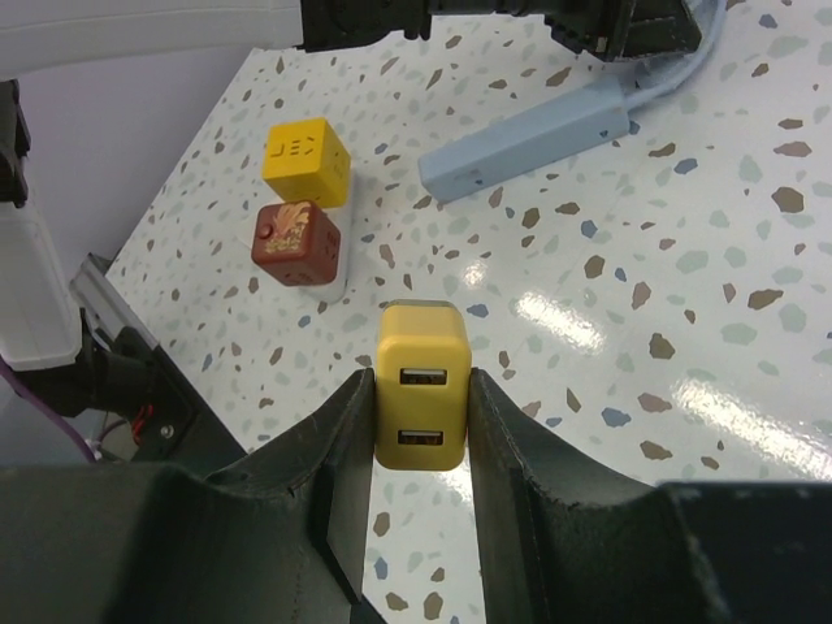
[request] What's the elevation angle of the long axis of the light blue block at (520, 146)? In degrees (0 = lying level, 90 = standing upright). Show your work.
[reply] Ends: right (626, 103); left (423, 186)
Axis, left to right (right, down, forward): x=0.86, y=-0.26, z=-0.44
Up: x=-0.49, y=-0.32, z=-0.82
Result: 1 degree
